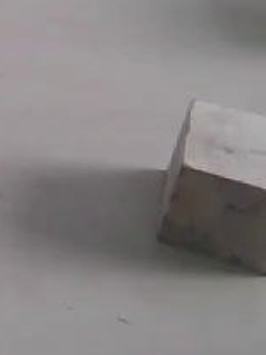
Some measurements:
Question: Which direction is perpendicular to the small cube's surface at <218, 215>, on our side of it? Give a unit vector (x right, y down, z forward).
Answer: (-0.16, 0.64, -0.75)

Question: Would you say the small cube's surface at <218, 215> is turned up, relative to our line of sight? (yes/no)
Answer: No.

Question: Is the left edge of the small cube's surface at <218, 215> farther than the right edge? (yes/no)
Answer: Yes.

